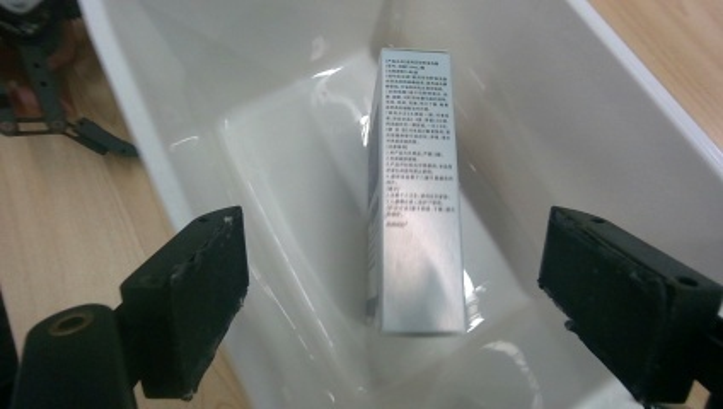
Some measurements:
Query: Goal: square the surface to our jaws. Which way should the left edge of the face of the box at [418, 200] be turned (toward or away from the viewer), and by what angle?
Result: Turn it away from the viewer by 1°
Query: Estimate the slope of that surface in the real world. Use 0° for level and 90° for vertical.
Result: 1°
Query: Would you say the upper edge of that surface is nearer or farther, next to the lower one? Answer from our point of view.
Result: Farther
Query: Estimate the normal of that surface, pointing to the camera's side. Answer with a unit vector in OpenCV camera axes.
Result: x=0.02, y=-0.26, z=-0.96
